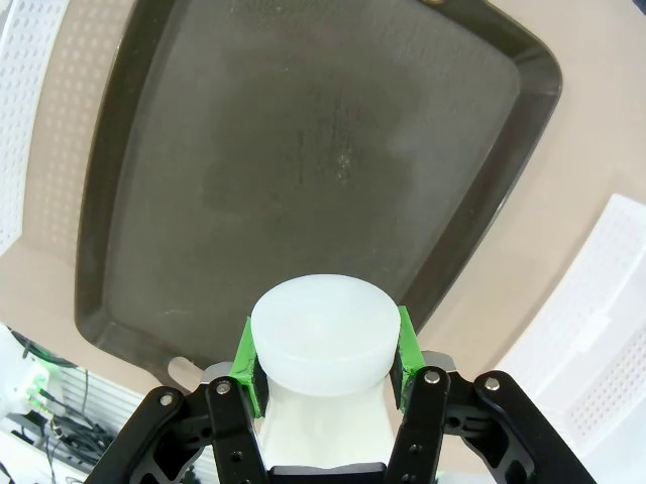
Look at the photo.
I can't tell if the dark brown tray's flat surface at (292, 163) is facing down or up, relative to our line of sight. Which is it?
Down
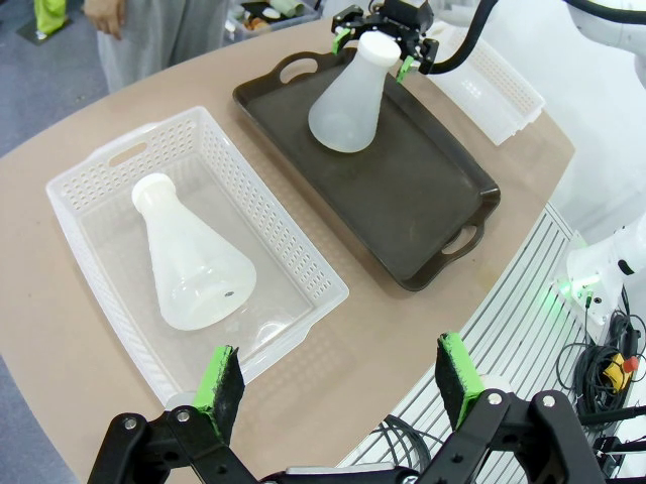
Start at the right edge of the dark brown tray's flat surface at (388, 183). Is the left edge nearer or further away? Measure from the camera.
Nearer
